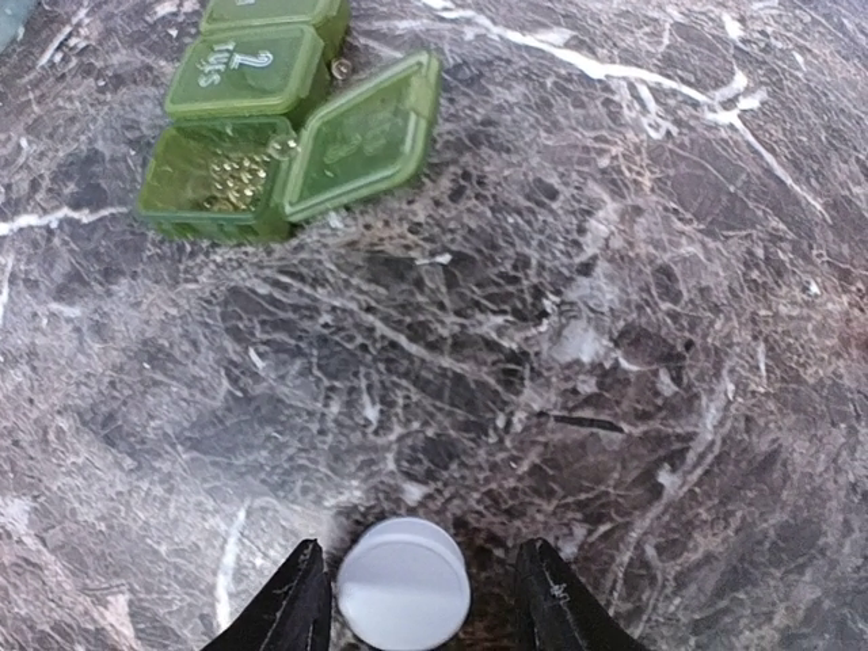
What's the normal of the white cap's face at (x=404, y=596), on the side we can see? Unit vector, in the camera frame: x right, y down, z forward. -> x=-0.02, y=-0.12, z=-0.99
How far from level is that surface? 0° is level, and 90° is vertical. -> 4°
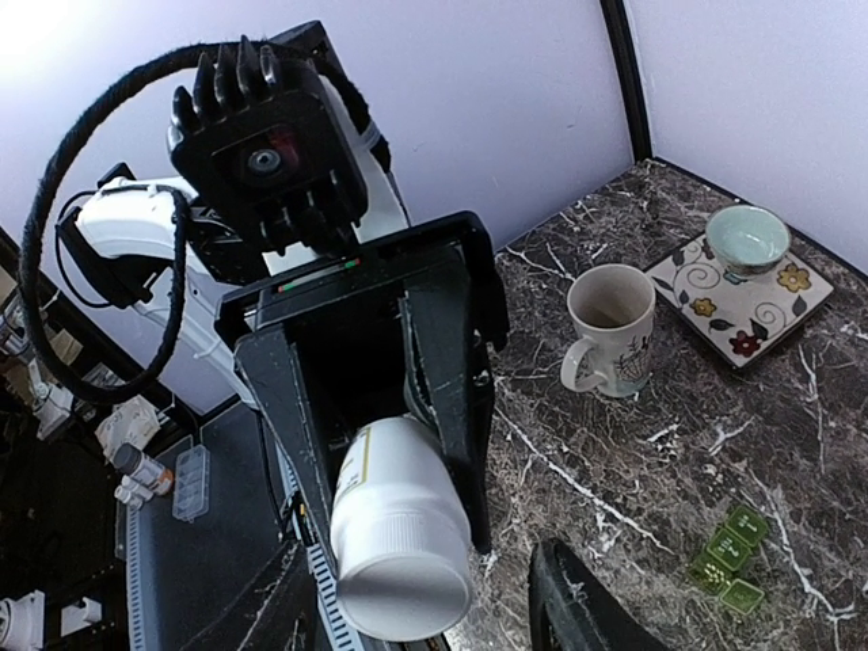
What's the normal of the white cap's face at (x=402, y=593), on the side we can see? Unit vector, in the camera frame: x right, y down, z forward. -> x=0.03, y=0.16, z=-0.99
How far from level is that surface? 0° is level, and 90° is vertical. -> 56°
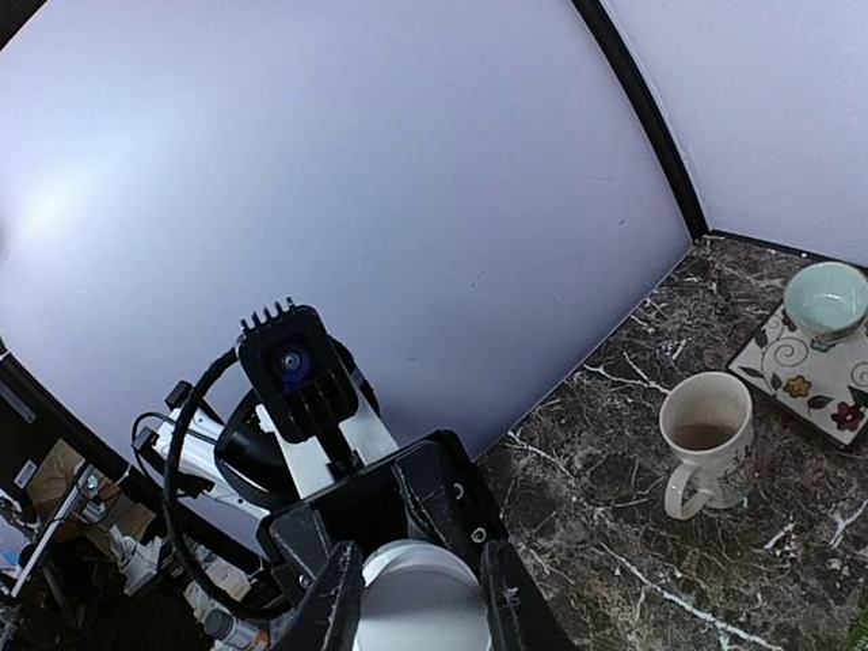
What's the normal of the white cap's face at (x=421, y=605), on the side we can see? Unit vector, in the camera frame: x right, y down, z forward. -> x=0.10, y=-0.41, z=-0.91
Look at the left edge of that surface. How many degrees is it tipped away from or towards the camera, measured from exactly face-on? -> towards the camera by 4°
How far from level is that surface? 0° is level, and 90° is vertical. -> 51°
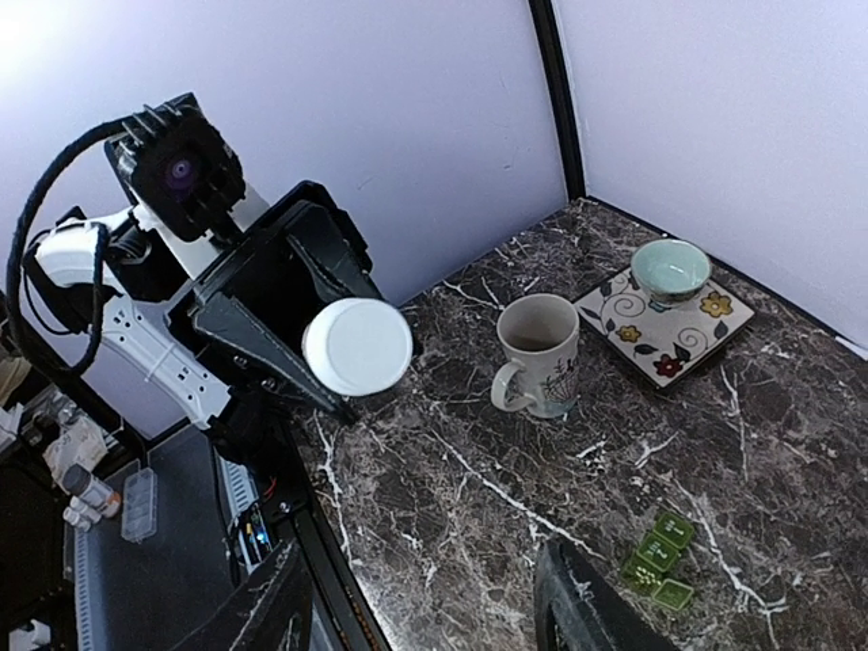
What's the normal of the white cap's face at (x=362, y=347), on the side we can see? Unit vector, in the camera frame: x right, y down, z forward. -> x=0.34, y=-0.03, z=-0.94
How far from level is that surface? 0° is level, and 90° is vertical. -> 56°
